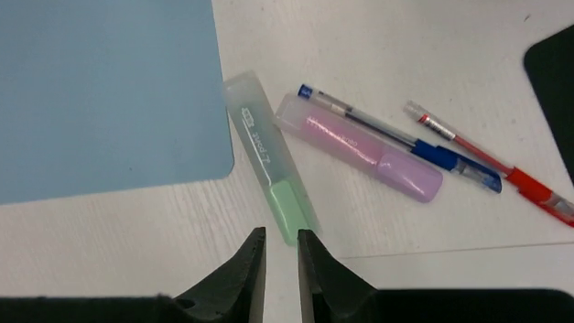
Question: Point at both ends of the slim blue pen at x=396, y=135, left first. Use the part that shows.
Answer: x=299, y=89 and x=504, y=186

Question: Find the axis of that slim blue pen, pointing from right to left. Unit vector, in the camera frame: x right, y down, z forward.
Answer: (-0.91, -0.42, 0.02)

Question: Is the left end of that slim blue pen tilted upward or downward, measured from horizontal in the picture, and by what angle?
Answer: 25° up.

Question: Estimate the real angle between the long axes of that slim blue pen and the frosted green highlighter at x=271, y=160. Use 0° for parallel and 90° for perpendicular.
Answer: 41°.

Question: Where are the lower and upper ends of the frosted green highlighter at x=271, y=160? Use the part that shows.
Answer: x=306, y=240 and x=234, y=77

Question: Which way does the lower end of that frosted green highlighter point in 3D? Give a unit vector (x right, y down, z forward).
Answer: (0.40, 0.92, 0.00)

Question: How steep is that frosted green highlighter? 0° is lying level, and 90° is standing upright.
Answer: 3°.

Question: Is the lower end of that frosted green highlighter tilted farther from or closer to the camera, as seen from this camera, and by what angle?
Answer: 1° closer.

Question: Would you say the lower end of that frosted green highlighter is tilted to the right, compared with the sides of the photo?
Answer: Yep.

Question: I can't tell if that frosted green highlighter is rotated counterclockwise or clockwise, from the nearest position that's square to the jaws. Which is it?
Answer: CCW.

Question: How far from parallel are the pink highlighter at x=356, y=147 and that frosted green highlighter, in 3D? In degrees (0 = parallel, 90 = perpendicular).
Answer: 38°.

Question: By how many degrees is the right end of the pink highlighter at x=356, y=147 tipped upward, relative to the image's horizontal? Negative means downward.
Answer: -28

